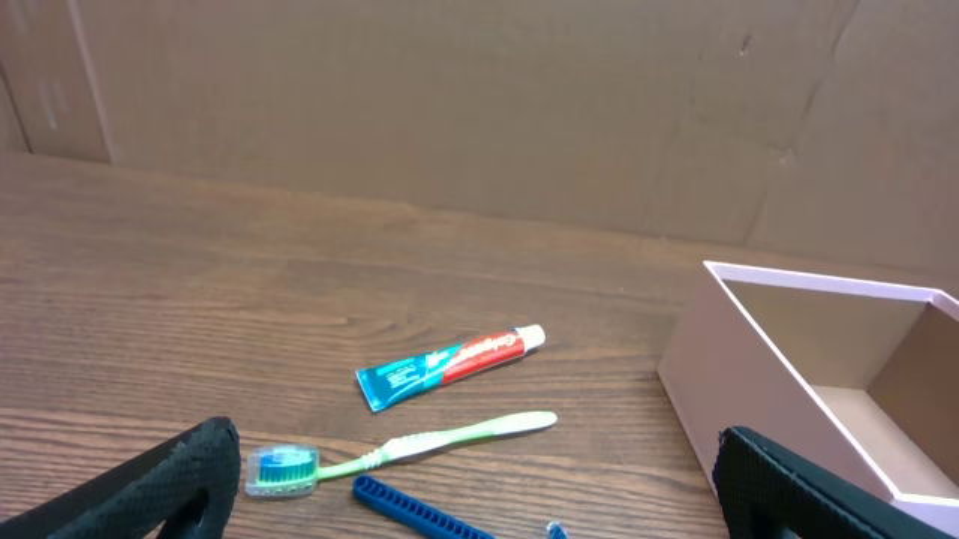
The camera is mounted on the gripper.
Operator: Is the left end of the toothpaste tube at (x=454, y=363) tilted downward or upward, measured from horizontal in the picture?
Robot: down
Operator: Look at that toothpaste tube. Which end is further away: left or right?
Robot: right
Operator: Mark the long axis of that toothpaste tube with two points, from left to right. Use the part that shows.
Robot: (x=361, y=393) and (x=543, y=334)
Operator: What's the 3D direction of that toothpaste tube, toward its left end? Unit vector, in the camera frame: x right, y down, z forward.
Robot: (-0.87, 0.20, -0.45)
